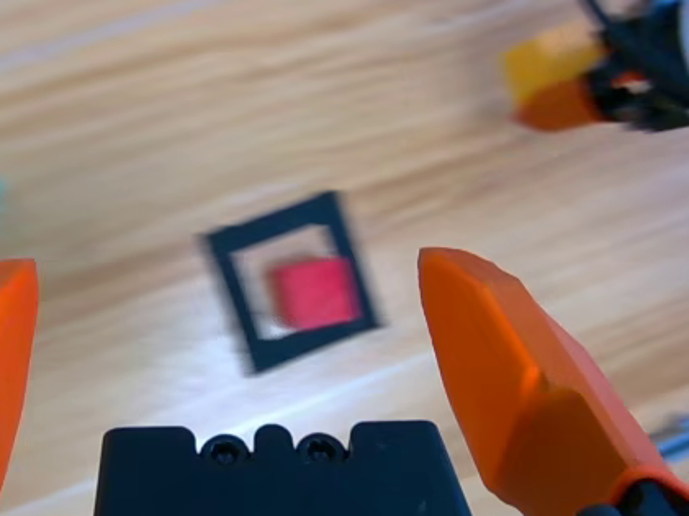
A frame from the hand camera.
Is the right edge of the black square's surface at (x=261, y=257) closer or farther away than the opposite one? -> farther away
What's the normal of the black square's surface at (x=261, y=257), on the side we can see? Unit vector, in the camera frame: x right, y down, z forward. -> x=0.31, y=-0.01, z=-0.95
